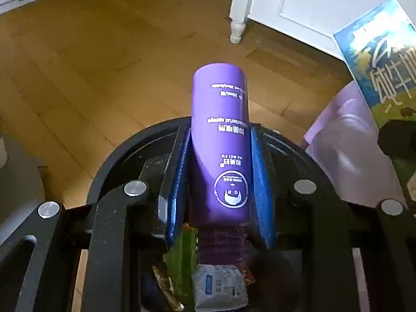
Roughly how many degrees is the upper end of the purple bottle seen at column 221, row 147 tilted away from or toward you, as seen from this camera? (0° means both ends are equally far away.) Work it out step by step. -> Ends: upper column 222, row 63; lower column 221, row 231
Axis, lower to upper (right, down, forward): [0.02, -0.95, 0.30]
Result: 21 degrees away
